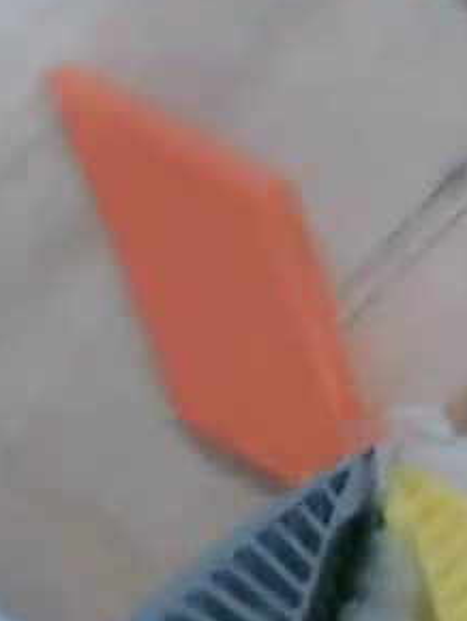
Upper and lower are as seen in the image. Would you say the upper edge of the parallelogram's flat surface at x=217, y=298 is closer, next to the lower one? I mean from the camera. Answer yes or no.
Yes.
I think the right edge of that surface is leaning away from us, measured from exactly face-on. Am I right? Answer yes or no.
No.
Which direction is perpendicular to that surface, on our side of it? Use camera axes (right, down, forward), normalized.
x=-0.56, y=0.28, z=-0.78
